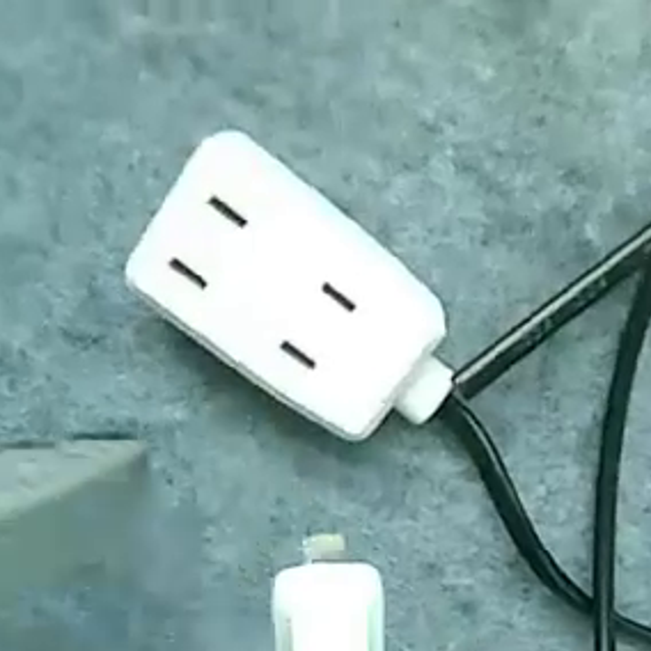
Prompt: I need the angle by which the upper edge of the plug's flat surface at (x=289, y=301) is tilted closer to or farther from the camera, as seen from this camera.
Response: closer by 7°

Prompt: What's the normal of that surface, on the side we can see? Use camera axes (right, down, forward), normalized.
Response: x=-0.09, y=0.14, z=-0.99

